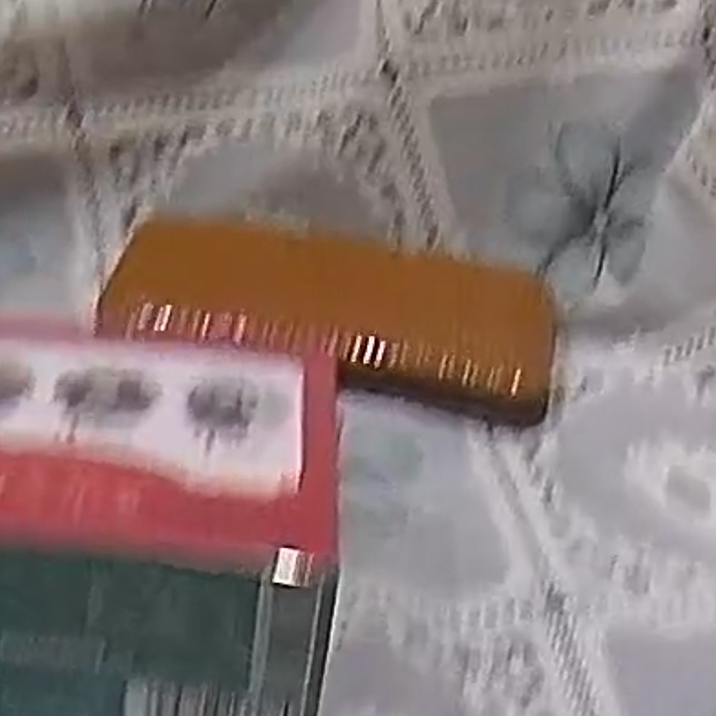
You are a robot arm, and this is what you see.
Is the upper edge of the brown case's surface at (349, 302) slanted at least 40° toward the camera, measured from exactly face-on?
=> no
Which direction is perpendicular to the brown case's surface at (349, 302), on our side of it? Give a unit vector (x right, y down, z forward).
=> [0.05, -0.79, -0.60]
